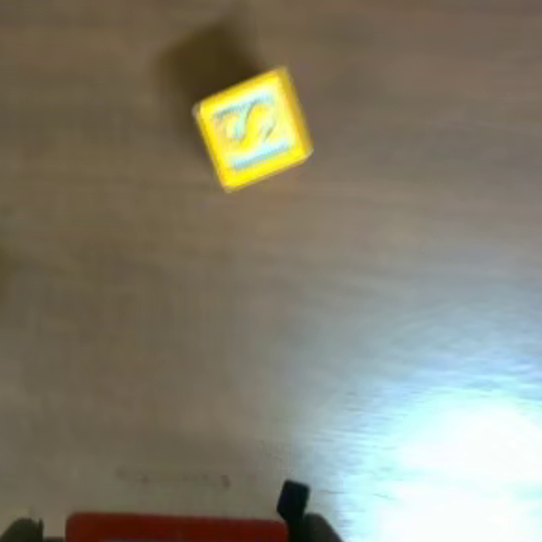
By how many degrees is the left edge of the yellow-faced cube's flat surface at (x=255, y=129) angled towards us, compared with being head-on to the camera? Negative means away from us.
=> 5
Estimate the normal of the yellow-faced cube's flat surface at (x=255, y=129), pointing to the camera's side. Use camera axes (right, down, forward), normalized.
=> (0.12, 0.21, -0.97)
